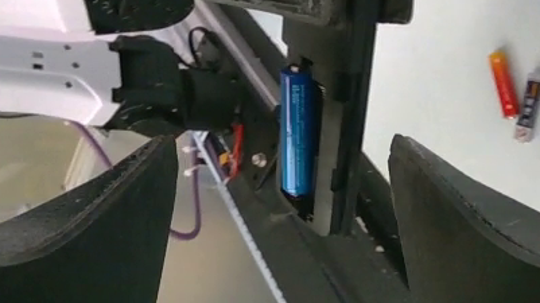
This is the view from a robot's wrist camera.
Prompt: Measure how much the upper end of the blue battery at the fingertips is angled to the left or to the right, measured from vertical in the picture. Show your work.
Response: Ends: upper [300, 66]; lower [297, 197]
Result: 2 degrees to the right

